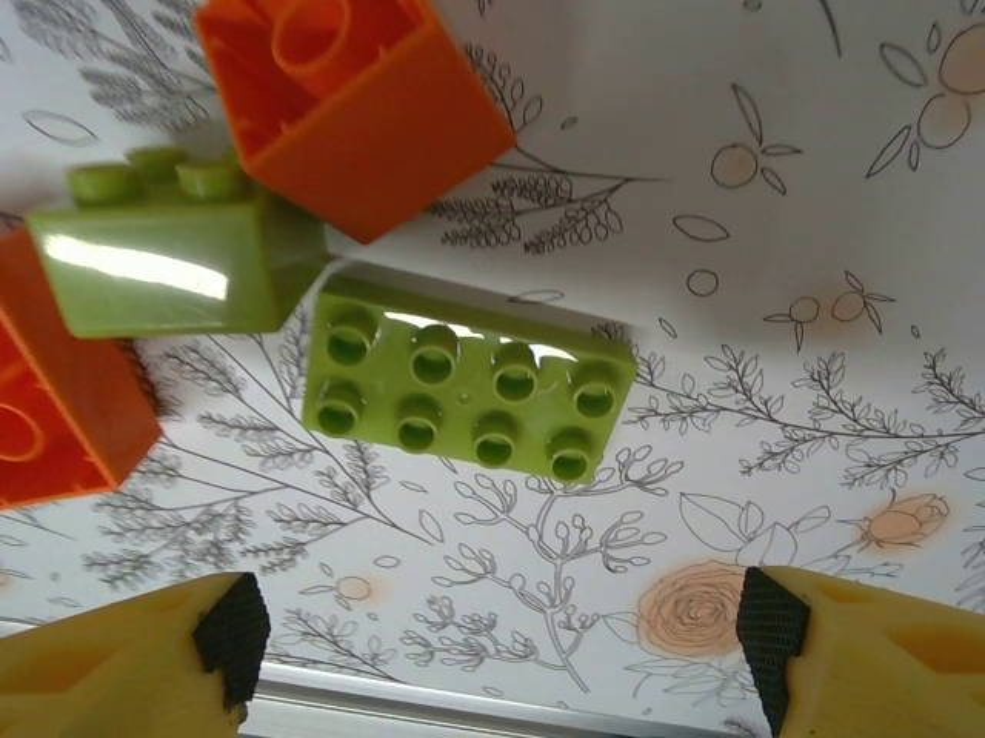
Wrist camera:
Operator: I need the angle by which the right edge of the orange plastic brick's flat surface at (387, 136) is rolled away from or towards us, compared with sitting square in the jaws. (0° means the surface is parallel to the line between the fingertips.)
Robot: away from us by 22°
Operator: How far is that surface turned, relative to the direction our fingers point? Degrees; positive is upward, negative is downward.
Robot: -41
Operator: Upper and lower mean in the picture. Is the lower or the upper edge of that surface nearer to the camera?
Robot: the upper edge
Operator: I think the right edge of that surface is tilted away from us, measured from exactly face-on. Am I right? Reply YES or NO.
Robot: YES
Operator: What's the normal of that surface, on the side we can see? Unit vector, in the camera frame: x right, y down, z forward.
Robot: [0.38, 0.84, -0.39]
